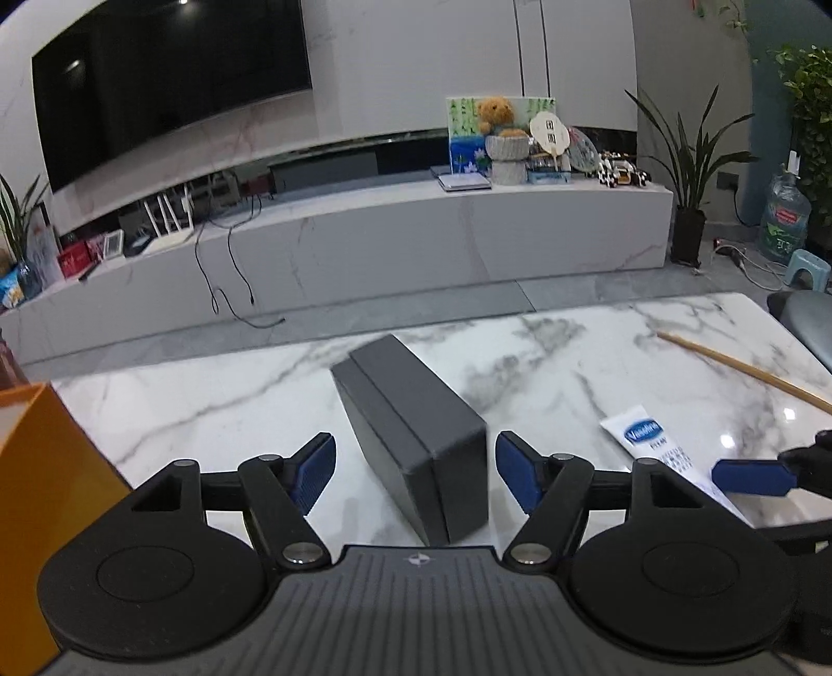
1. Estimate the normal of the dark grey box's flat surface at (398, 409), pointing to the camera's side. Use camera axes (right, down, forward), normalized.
(-0.20, -0.76, -0.62)
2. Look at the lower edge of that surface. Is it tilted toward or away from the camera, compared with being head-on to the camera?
toward
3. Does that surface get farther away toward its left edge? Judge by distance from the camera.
yes
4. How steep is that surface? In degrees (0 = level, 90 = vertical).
7 degrees
